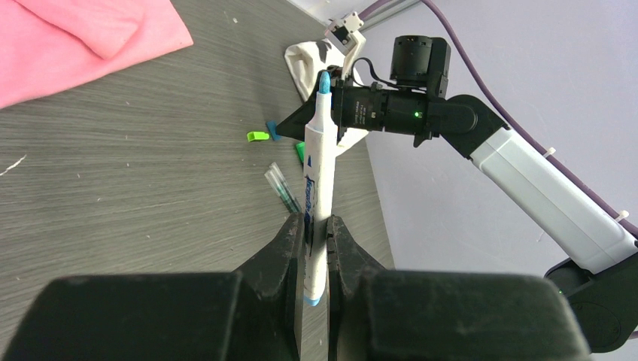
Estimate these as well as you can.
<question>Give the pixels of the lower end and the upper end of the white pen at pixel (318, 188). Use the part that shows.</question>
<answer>(312, 305) and (324, 71)</answer>
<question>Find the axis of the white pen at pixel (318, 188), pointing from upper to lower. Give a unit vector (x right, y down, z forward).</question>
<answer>[-0.05, 0.92, 0.39]</answer>
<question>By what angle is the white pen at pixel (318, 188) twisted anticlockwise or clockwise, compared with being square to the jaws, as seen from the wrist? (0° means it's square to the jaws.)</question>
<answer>3° clockwise</answer>
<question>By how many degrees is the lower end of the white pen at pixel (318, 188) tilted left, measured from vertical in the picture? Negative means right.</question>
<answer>3</answer>
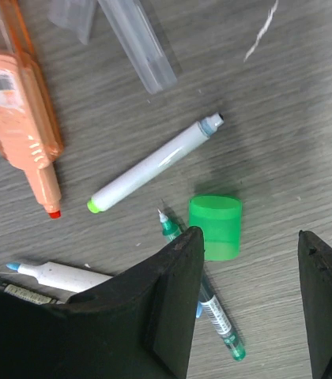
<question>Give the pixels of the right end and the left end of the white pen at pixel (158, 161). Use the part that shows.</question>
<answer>(222, 117) and (89, 209)</answer>
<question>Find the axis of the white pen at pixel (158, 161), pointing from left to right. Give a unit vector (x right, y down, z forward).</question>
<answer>[0.74, -0.49, -0.46]</answer>
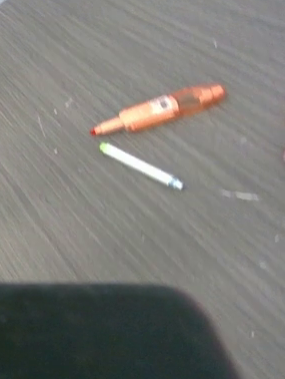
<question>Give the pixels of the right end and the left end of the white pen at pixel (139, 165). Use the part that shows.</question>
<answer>(183, 187) and (99, 145)</answer>
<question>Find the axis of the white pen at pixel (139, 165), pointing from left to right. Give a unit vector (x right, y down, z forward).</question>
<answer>[0.79, 0.50, -0.37]</answer>
